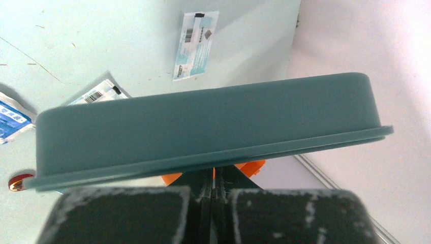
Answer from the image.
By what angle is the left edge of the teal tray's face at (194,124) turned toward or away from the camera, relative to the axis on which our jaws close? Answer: toward the camera by 4°
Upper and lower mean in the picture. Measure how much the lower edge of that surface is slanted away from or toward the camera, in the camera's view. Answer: toward the camera by 10°
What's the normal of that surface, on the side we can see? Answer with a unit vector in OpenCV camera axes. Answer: x=0.06, y=-0.18, z=-0.98
